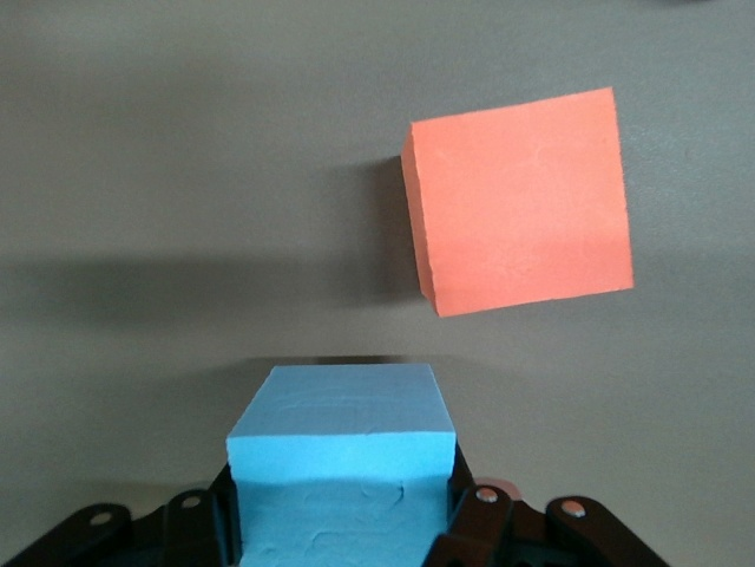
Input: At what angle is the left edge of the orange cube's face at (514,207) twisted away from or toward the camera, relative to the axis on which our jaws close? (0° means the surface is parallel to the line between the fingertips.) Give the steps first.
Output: Normal (right, down, forward): (0.00, 0.12, -0.99)
Line between the fingertips: (1.00, -0.01, 0.00)
Result: 0 degrees
